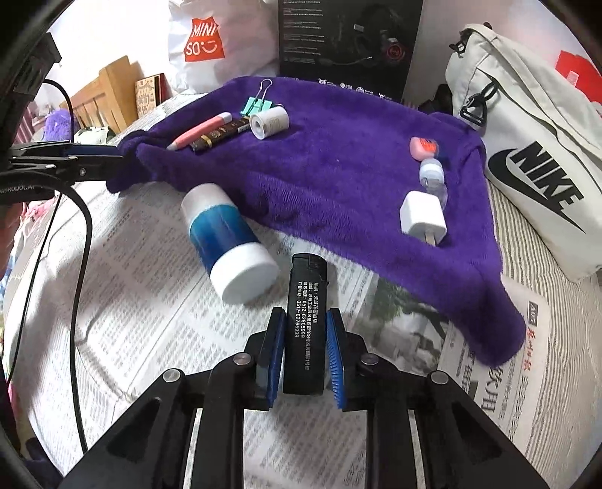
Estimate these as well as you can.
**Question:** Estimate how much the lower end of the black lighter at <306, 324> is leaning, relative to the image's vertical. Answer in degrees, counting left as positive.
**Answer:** 4

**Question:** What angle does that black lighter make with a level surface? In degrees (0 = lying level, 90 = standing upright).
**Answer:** 1°.

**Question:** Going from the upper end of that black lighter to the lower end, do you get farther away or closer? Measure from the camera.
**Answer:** Closer.

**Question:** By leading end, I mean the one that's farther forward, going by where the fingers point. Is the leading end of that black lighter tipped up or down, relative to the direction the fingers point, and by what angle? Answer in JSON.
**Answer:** {"direction": "up", "degrees": 44}

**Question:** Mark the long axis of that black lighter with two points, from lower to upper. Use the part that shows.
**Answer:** <300, 394> and <311, 253>

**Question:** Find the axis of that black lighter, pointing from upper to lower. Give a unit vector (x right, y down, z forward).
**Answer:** (-0.08, 0.83, -0.55)

